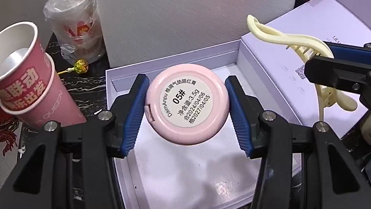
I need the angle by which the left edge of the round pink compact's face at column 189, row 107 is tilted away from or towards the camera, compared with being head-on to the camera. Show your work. Normal (right, down, forward): [0.00, -0.17, -0.98]
Result: towards by 1°
